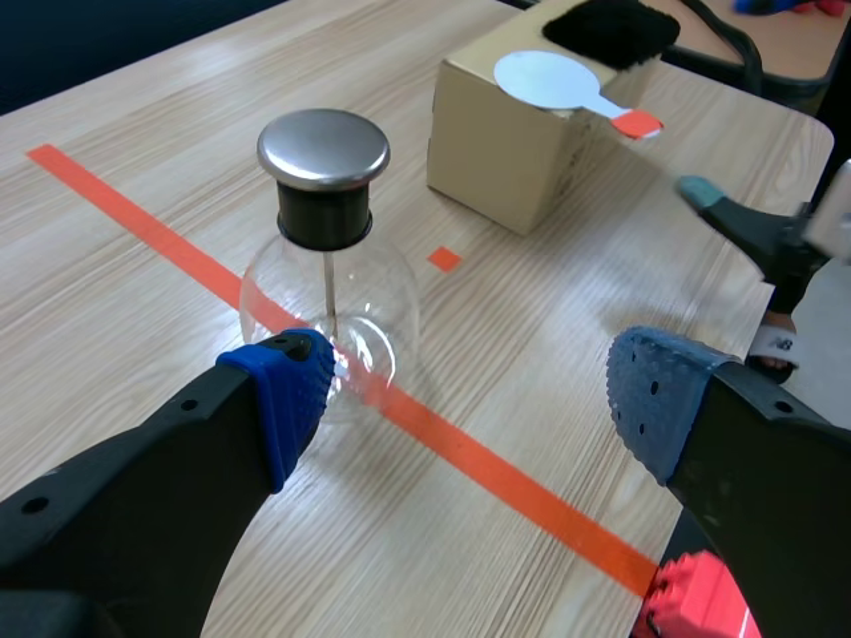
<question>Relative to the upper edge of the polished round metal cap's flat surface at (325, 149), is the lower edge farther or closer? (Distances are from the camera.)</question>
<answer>Closer.</answer>
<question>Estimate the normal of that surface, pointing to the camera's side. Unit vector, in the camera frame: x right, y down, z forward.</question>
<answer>x=0.12, y=-0.61, z=-0.79</answer>
